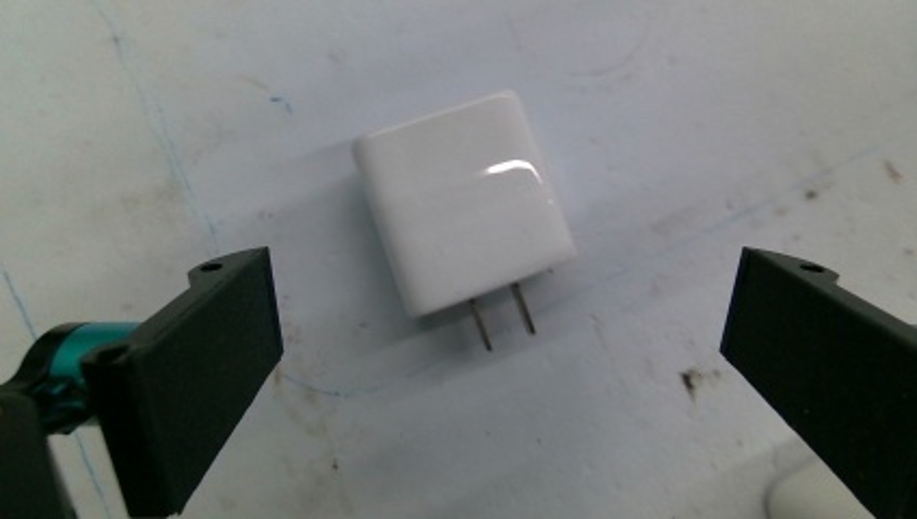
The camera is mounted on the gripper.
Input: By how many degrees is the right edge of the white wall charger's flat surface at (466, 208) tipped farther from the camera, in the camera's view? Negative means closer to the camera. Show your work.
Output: Normal (right, down, forward): (0.07, -0.09, -0.99)
Result: 5
